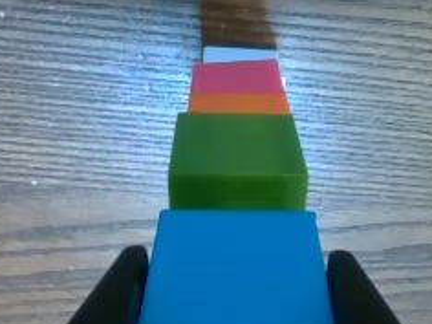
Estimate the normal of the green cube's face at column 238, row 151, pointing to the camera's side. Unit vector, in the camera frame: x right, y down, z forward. (0.00, -0.85, -0.53)
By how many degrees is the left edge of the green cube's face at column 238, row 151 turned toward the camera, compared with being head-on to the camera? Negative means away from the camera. 2
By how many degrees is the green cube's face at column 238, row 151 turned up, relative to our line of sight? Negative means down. 59
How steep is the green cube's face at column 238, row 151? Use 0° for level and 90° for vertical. 86 deg.
